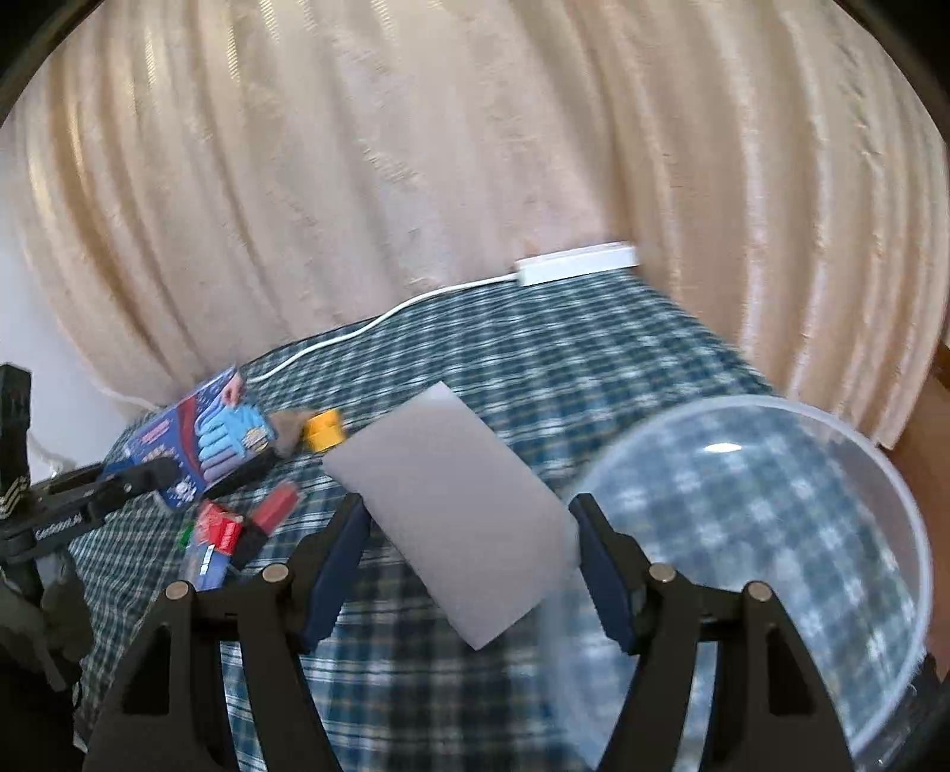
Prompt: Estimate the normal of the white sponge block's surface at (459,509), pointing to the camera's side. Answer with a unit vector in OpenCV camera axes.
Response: x=-0.11, y=-0.61, z=-0.79

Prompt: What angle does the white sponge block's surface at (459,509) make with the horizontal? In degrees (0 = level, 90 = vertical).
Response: 20°

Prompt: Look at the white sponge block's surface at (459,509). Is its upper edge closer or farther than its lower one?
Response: farther

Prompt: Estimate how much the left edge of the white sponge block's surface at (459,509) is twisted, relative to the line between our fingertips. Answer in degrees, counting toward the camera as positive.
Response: -8

